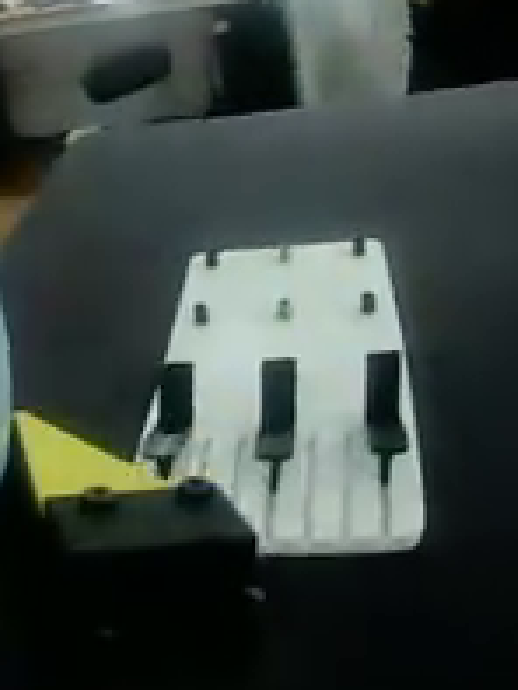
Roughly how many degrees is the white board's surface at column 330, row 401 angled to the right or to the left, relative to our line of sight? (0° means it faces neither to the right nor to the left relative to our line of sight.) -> 0°
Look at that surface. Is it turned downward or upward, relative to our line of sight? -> upward
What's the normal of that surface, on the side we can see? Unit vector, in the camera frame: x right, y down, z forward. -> x=-0.06, y=-0.82, z=-0.57
